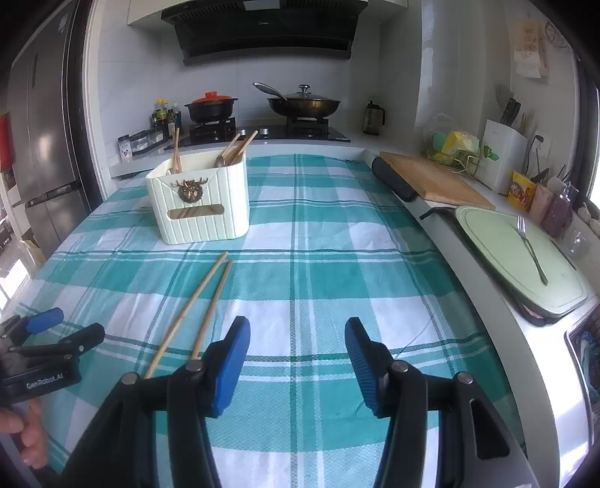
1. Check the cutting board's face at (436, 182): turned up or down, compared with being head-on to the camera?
Up
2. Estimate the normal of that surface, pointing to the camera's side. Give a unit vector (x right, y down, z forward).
[0.03, -0.80, -0.59]
